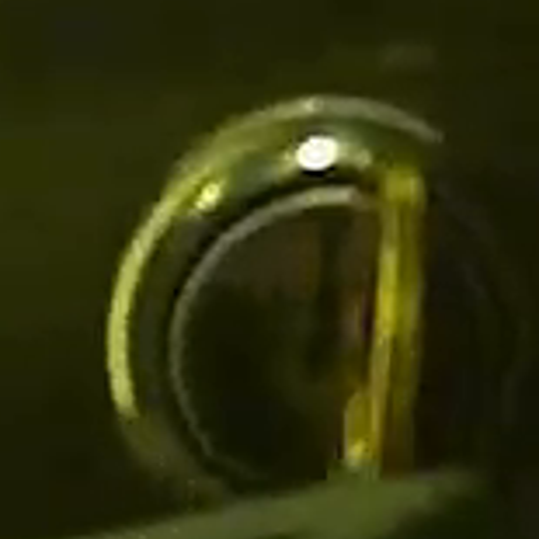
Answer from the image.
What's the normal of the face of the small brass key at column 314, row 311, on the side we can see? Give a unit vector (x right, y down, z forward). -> [0.07, 0.16, -0.98]
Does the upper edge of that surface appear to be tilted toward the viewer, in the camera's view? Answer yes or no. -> yes
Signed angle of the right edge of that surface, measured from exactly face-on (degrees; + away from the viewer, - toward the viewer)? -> 5
